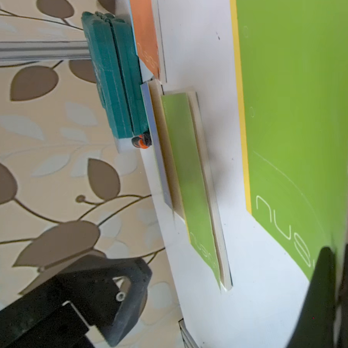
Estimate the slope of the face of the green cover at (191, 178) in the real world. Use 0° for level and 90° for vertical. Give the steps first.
Normal (right, down, forward): [-0.94, 0.28, -0.19]
Up: [-0.93, 0.31, -0.22]
Result: 2°
